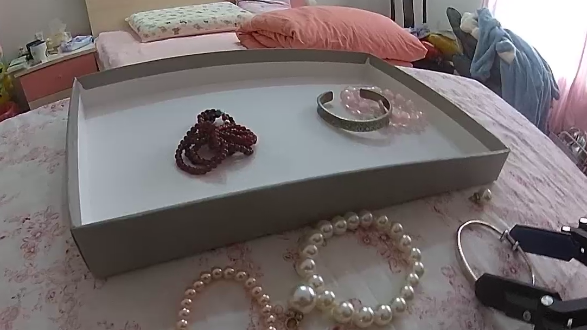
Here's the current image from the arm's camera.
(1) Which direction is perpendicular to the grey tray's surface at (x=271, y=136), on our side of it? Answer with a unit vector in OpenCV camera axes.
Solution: [0.15, -0.81, -0.57]
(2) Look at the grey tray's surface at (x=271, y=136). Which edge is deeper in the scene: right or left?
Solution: right
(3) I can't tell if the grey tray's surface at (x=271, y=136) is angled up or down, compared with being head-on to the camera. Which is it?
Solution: up
